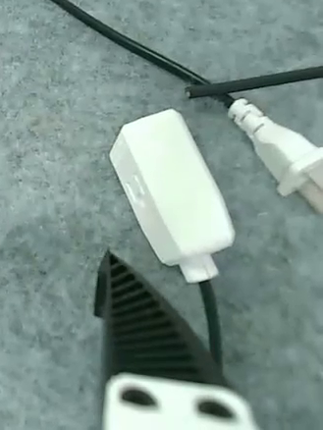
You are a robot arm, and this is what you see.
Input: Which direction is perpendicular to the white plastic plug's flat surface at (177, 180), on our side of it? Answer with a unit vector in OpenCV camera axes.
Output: x=0.20, y=-0.18, z=-0.96
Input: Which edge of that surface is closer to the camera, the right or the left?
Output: The left edge.
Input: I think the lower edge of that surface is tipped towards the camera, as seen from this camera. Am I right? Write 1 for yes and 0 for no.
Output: 1
